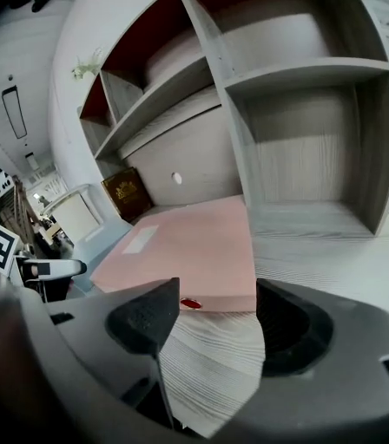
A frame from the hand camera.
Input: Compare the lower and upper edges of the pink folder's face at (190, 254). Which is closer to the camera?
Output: the lower edge
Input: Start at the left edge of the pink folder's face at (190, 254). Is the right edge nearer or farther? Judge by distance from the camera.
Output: nearer
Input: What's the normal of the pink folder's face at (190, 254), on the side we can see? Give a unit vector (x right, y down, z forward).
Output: [-0.35, -0.80, -0.48]
